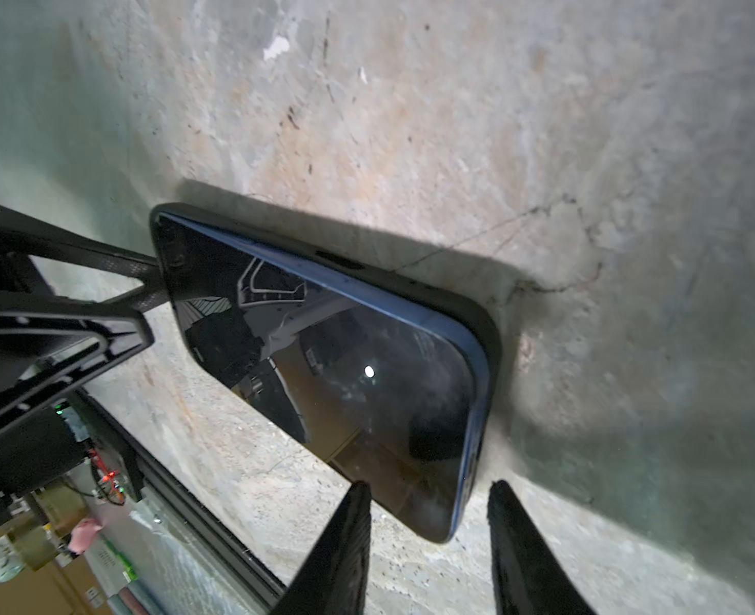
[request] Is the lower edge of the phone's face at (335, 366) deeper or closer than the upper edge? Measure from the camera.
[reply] deeper
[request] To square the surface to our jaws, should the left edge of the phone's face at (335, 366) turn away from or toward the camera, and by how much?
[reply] turn it toward the camera by 32°
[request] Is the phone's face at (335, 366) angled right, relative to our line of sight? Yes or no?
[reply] no
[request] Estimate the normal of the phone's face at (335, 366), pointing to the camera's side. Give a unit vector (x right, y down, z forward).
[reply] x=-0.62, y=0.36, z=-0.69
